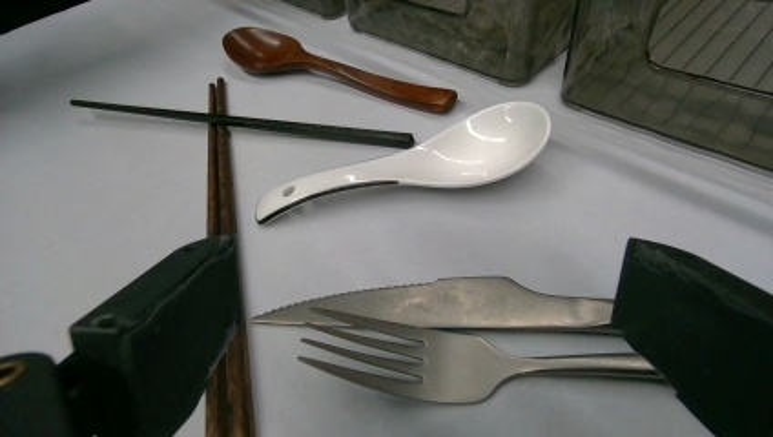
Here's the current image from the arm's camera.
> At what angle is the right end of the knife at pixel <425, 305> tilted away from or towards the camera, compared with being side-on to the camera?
Towards by 8°
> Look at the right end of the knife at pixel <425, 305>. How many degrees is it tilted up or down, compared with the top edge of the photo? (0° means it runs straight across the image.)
0°
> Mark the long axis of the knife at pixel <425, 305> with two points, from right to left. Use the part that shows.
<611, 304> and <253, 306>
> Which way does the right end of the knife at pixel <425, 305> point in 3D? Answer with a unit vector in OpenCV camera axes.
(0.98, -0.05, -0.21)
